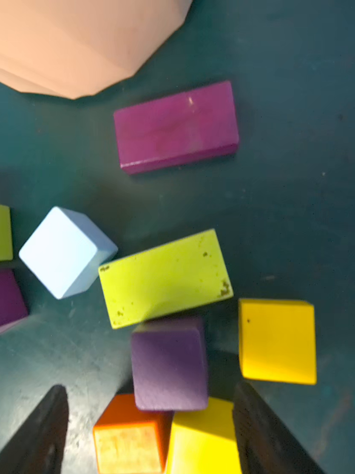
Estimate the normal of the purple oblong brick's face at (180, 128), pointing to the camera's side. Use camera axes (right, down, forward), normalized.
[-0.10, 0.05, -0.99]
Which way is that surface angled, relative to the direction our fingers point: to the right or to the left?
left
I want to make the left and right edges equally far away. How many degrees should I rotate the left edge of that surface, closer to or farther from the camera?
turn it 5° closer to the camera
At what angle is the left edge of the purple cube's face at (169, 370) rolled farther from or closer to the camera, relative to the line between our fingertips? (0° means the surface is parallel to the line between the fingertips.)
14° farther
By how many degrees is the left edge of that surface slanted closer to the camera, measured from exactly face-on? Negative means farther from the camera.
-10
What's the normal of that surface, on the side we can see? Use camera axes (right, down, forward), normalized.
[-0.13, -0.06, -0.99]
